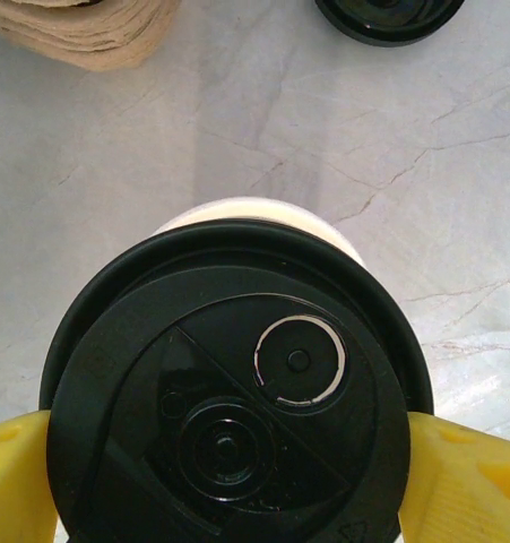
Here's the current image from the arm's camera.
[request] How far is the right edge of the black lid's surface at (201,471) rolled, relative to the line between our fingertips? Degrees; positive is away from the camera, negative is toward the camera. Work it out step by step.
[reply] Normal (right, down, forward): x=0.06, y=0.02, z=-1.00
Line between the fingertips: x=1.00, y=-0.01, z=0.06
Result: 0
